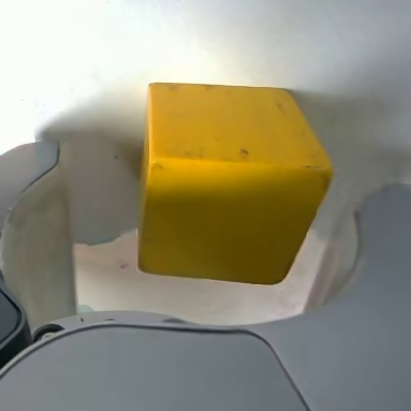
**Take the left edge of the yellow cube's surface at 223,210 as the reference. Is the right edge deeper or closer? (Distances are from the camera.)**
deeper

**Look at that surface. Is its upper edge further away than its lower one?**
no

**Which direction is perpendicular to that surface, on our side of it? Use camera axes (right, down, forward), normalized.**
[0.12, 0.60, -0.79]

